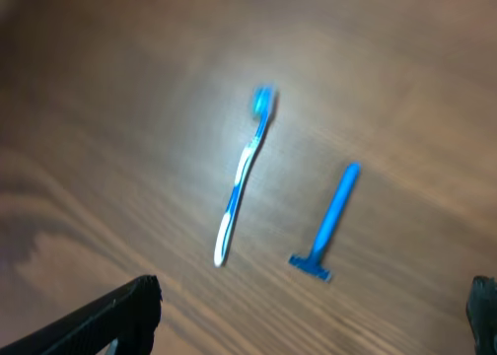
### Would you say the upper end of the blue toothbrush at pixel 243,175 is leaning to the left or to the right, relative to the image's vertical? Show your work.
Ends: upper 272,87; lower 213,266
Result: right

